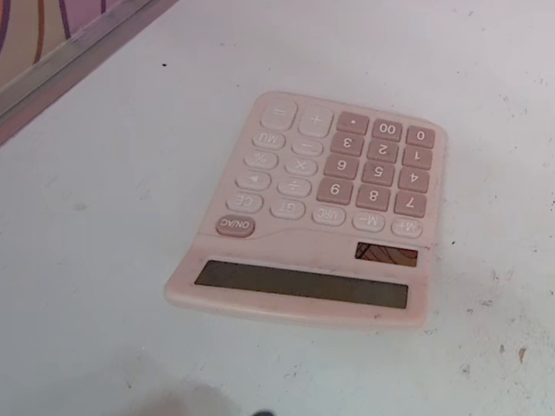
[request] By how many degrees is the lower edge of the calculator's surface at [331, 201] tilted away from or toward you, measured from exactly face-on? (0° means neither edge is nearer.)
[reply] Toward me by 35°
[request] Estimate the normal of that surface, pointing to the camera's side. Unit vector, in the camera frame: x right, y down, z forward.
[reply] x=-0.04, y=-0.56, z=-0.83
